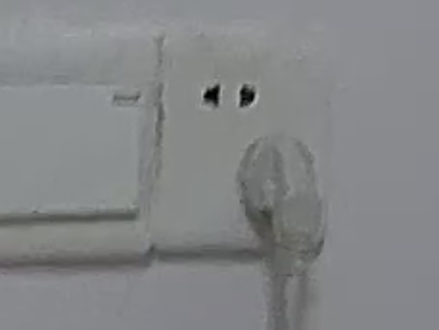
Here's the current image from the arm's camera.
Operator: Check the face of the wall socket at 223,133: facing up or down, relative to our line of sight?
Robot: Down
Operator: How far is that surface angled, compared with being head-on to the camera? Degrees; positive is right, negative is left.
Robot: 29
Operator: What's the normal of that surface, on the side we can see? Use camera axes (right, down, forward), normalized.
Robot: (0.48, 0.19, -0.86)
